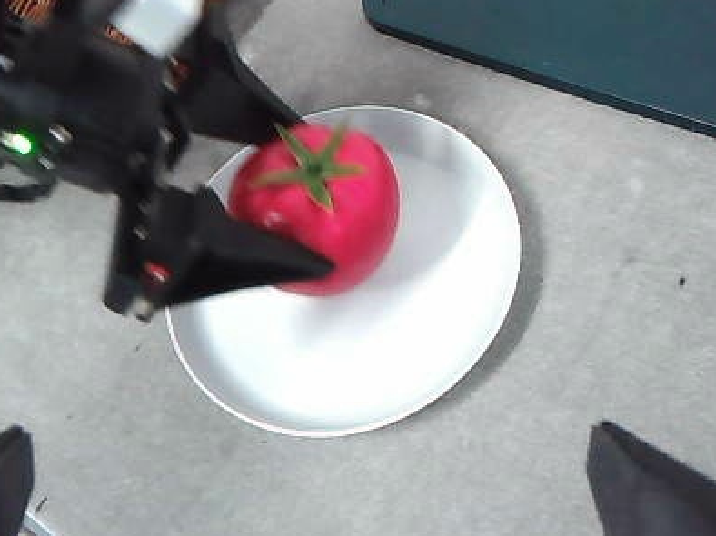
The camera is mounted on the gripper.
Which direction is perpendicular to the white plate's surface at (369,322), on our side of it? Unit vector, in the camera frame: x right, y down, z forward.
x=-0.26, y=-0.44, z=-0.86

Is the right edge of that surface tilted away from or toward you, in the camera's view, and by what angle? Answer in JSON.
{"direction": "toward", "degrees": 15}

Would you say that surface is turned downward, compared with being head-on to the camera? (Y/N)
N

